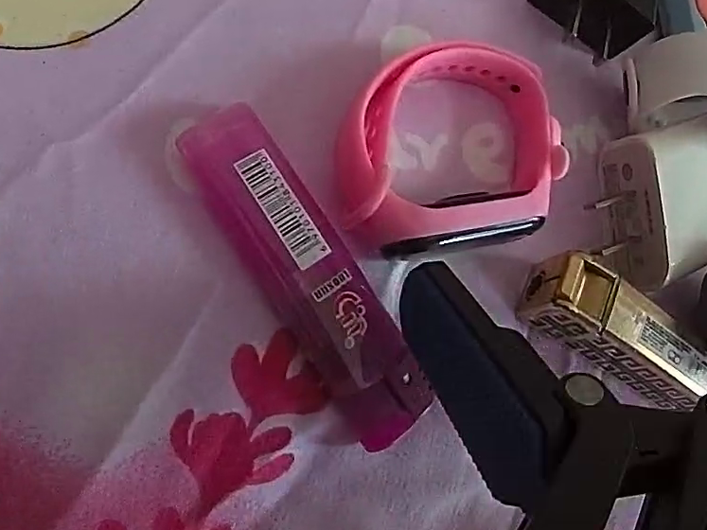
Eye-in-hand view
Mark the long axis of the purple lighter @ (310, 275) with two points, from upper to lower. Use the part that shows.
(207, 117) and (410, 432)
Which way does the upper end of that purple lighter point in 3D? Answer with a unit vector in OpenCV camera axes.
(-0.55, -0.83, -0.05)
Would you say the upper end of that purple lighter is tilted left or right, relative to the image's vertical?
Left
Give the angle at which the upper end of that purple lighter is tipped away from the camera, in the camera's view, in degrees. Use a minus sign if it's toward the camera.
-1
